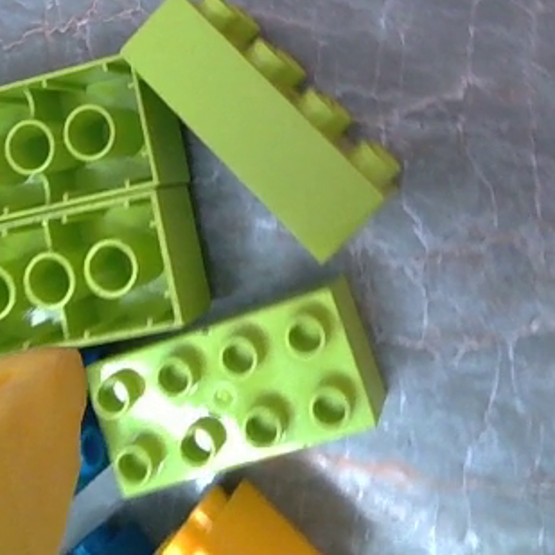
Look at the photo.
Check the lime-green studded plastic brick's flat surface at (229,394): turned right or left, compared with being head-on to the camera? Left
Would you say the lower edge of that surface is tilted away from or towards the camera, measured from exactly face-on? Away
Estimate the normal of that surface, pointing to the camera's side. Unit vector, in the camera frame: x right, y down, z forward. [-0.25, 0.18, -0.95]
